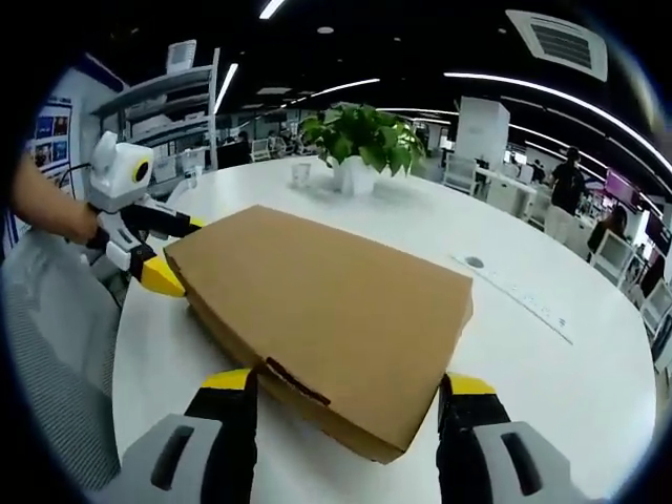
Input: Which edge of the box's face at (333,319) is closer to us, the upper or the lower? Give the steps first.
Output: Normal (right, down, forward): x=0.01, y=-0.86, z=-0.51
Result: Lower.
